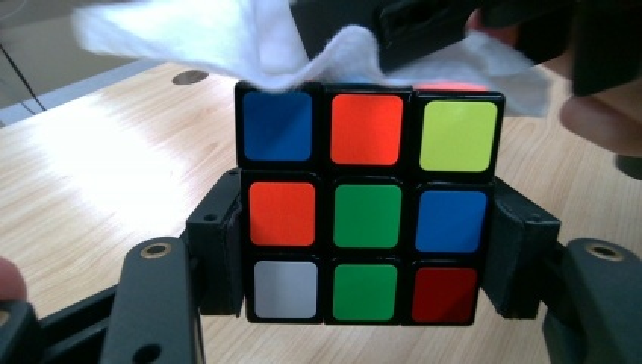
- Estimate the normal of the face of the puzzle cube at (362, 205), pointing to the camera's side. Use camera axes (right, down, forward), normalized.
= [-0.04, 0.18, -0.98]
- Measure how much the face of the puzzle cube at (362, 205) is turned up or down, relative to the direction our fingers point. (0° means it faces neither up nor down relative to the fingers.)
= 7° up
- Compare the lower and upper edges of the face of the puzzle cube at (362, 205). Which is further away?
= lower
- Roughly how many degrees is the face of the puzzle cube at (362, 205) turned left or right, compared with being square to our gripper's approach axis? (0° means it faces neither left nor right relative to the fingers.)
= 2° left
